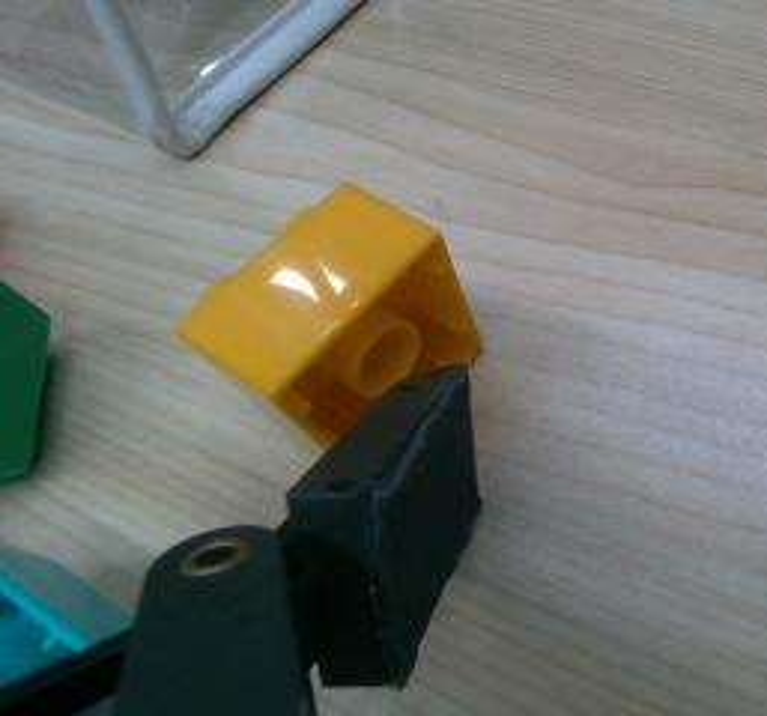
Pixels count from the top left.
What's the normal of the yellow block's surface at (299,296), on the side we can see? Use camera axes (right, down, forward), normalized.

x=-0.29, y=-0.47, z=-0.83

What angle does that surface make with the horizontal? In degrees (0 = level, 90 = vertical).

2°

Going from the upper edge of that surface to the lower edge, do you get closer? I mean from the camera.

yes

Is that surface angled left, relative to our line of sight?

yes

